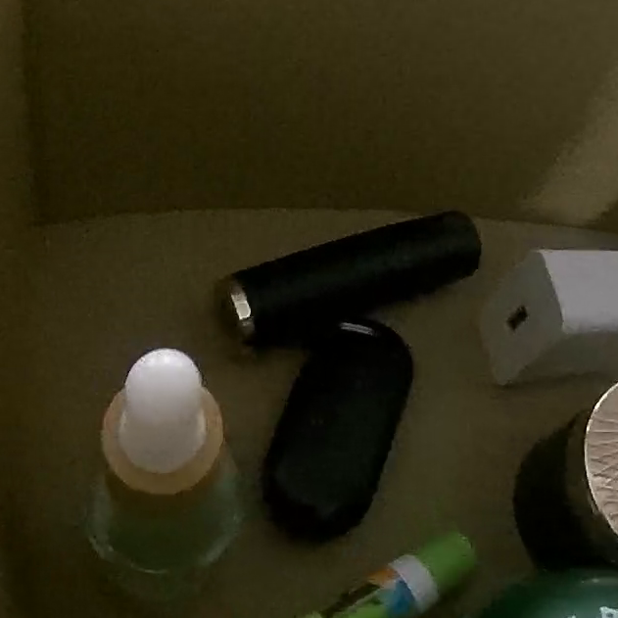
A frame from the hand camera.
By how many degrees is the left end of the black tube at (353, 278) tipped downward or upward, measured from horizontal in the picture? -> Down by 19°
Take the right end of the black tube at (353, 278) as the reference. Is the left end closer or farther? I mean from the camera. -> Closer
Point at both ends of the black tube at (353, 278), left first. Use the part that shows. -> (228, 324) and (480, 239)
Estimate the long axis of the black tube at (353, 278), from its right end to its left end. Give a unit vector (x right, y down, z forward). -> (-0.89, 0.30, -0.33)
